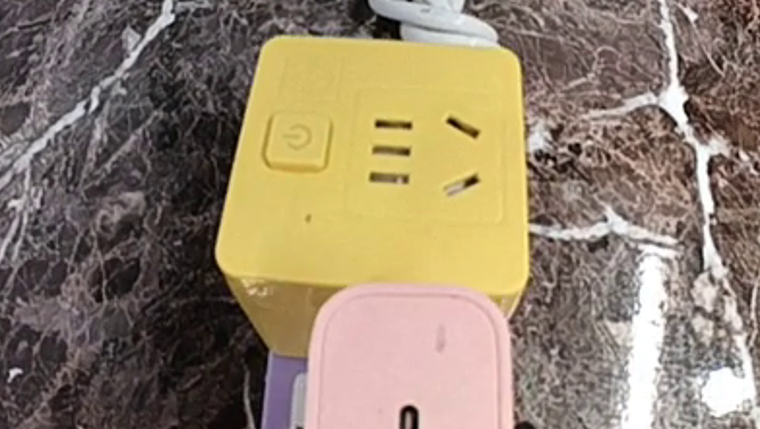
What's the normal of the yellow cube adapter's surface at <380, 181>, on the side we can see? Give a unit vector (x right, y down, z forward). x=-0.02, y=-0.44, z=-0.90
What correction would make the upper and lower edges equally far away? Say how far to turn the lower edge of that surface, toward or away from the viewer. Turn it away from the viewer by 29°
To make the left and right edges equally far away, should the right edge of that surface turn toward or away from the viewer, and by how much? Turn it away from the viewer by 1°
